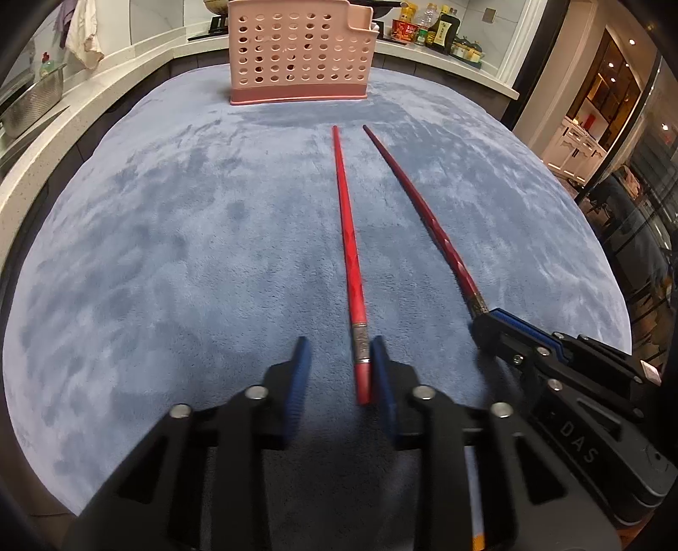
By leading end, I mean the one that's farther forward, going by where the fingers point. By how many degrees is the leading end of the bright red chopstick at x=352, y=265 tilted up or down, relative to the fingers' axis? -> Up by 43 degrees
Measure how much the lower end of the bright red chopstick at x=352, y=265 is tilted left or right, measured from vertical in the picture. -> Right by 7 degrees
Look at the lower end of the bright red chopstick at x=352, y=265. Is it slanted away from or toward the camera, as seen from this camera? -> Toward
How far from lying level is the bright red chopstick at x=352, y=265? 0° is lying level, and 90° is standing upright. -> 1 degree
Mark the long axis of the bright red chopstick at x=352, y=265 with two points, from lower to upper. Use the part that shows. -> x=366, y=405 and x=334, y=126
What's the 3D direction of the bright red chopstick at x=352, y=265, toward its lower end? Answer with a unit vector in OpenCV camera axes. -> (0.07, 0.85, -0.52)
